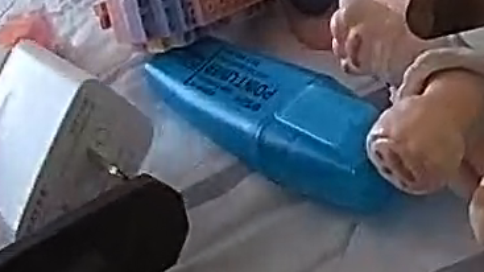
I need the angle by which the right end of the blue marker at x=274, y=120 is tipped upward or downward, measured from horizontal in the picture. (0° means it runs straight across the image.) 29 degrees downward
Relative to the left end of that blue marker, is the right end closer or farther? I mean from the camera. Closer
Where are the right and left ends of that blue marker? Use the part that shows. x=399, y=185 and x=153, y=50
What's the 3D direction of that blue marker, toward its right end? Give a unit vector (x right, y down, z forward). (0.49, 0.26, -0.83)
